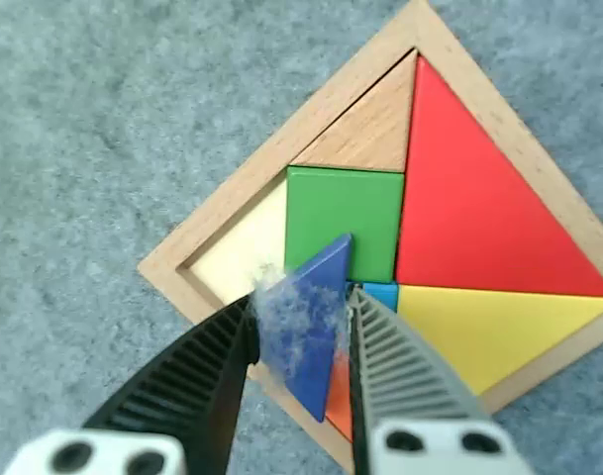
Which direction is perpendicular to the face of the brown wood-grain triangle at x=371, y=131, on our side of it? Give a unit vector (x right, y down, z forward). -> [-0.07, 0.27, -0.96]
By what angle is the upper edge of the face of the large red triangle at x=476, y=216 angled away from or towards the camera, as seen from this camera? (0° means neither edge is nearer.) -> towards by 14 degrees
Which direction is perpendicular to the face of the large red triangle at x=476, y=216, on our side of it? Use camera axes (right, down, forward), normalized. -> [-0.05, 0.28, -0.96]
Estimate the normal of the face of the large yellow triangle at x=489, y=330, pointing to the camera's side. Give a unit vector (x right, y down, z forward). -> [-0.05, 0.30, -0.95]
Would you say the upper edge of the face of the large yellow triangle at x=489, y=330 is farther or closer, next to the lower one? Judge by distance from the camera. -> closer
